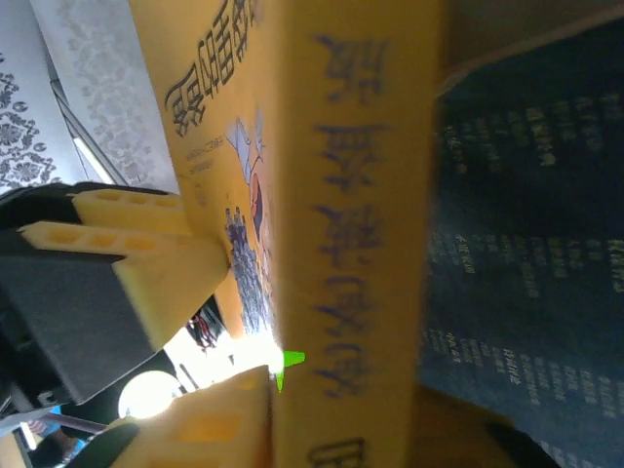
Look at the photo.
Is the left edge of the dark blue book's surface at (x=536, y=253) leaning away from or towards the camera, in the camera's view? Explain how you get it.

Normal (right, down, forward): (-0.74, 0.46, -0.49)
Result: away

